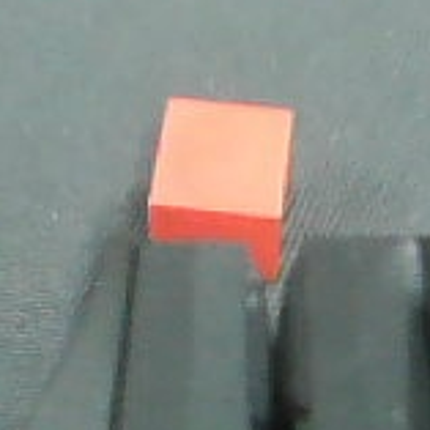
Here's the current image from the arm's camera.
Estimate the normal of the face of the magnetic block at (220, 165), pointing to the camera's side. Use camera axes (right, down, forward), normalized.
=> [0.01, -0.51, -0.86]
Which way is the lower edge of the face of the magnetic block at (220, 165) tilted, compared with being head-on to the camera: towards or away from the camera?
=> Towards
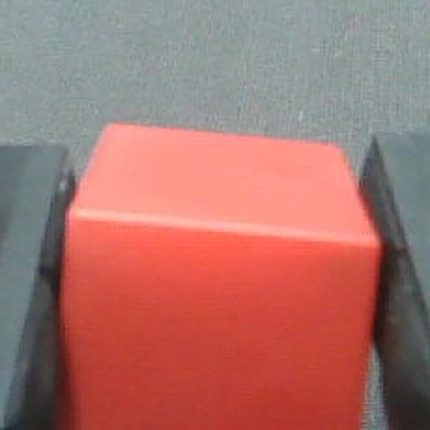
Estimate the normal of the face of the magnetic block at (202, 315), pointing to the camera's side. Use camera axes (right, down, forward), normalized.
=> [-0.02, 0.40, -0.92]
